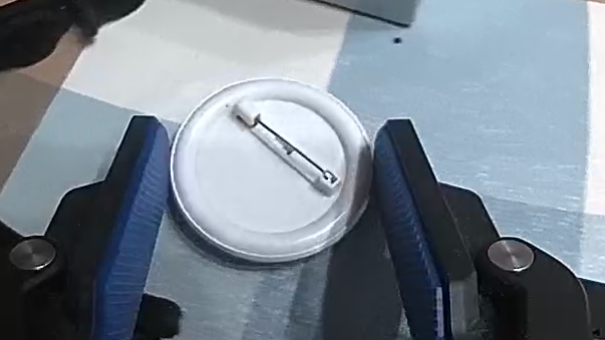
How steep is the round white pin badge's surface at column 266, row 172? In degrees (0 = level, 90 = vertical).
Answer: 7 degrees
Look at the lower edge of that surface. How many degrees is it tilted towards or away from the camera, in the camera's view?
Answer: Towards the camera by 19 degrees
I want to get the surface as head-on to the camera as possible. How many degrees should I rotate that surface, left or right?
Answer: Turn it right by 3 degrees
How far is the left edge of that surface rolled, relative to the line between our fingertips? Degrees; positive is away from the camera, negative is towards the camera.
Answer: 2
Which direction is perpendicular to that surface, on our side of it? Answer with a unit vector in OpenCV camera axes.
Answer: [0.01, -0.33, -0.94]
